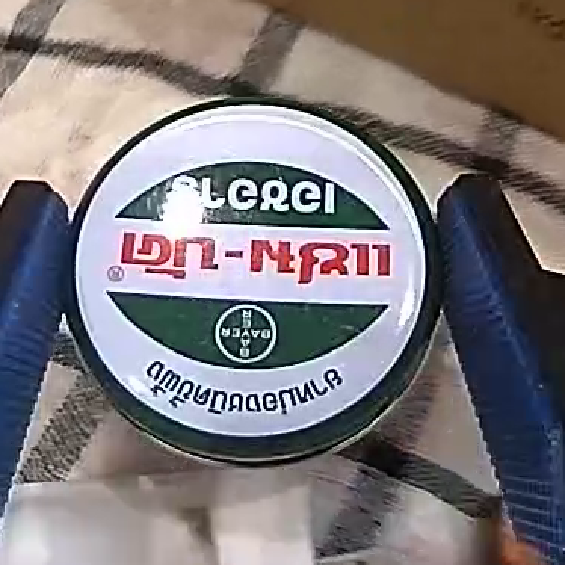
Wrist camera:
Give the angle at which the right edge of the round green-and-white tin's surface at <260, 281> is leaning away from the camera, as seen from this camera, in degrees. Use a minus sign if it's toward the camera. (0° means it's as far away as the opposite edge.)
-2

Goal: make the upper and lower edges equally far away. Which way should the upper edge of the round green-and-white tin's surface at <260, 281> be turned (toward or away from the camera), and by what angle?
turn it toward the camera by 14°

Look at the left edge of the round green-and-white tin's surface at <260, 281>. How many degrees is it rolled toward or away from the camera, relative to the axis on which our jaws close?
away by 2°

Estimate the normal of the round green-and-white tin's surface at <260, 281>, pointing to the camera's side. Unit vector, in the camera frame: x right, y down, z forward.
x=-0.01, y=-0.24, z=-0.97

